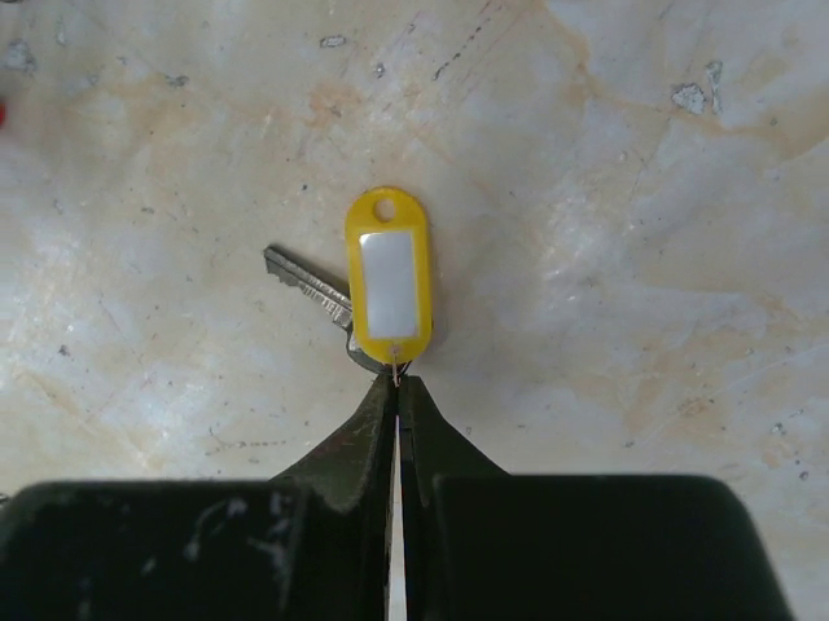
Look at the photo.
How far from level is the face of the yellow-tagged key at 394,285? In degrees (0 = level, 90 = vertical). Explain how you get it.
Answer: Normal (right, down, forward): [-0.02, 0.31, -0.95]
Up: [-0.12, 0.40, -0.91]
Result: 9 degrees.
